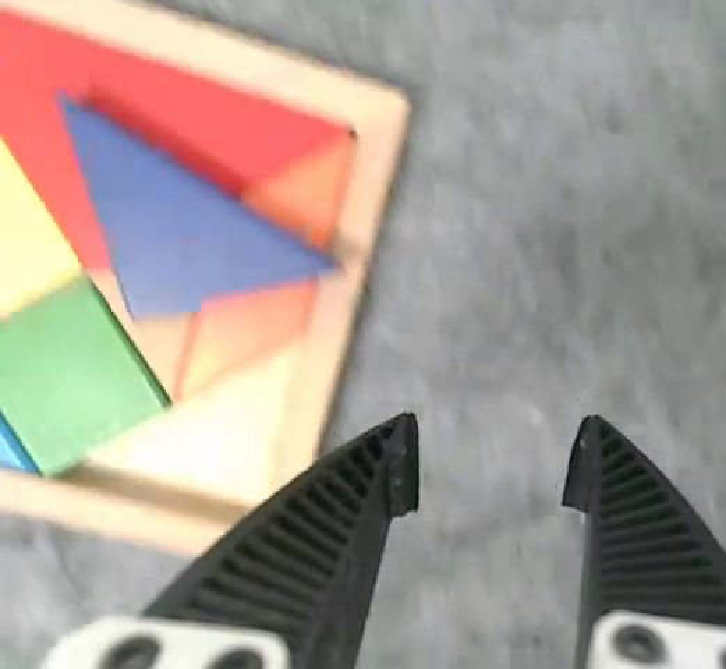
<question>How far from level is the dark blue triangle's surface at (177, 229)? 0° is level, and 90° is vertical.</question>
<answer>5°</answer>
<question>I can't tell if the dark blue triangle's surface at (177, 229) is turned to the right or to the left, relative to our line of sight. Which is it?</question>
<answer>Left</answer>
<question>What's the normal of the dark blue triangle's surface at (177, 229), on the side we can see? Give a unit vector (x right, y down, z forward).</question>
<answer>[-0.12, 0.22, -0.97]</answer>
